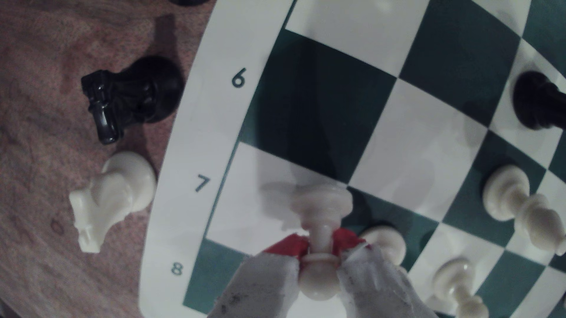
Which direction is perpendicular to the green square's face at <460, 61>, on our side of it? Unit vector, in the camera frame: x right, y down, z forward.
x=-0.05, y=0.31, z=-0.95

